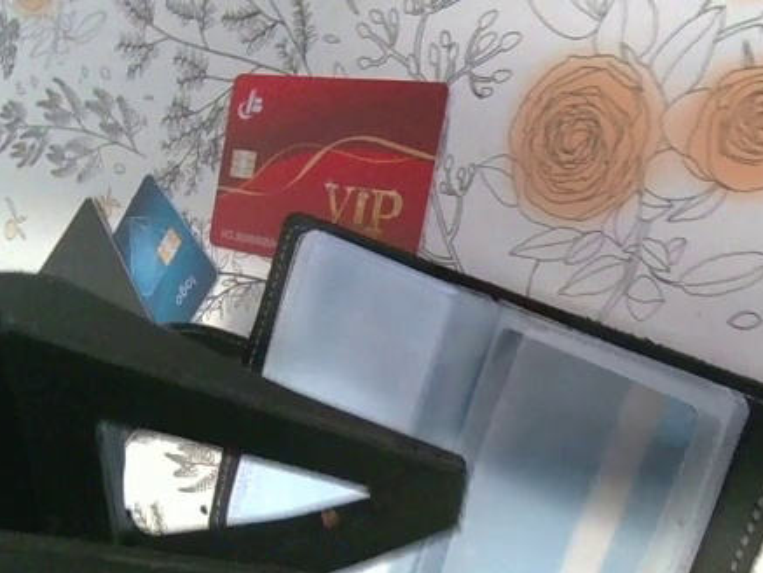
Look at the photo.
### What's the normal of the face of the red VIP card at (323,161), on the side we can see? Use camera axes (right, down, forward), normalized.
(-0.65, -0.14, -0.75)

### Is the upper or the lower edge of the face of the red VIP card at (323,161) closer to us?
the lower edge

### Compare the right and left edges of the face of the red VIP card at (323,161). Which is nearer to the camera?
the right edge

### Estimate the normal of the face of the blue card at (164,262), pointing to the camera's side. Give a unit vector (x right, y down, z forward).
(-0.65, -0.13, -0.75)

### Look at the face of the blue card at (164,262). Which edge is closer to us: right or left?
the right edge

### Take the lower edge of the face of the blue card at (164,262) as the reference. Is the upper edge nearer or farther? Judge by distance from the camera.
farther

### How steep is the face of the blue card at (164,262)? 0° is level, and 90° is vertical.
0°

